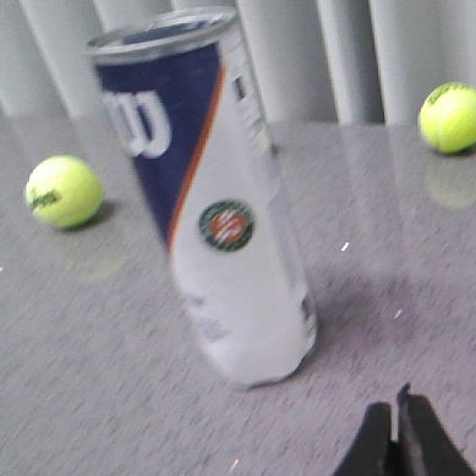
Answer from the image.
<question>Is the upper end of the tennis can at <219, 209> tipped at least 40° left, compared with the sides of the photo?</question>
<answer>No</answer>
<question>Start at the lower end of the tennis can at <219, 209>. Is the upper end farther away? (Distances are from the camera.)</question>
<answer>No</answer>
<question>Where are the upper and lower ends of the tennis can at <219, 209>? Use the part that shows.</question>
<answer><152, 16> and <277, 380></answer>
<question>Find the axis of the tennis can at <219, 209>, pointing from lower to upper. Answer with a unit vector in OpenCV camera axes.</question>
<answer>x=-0.26, y=-0.82, z=-0.51</answer>
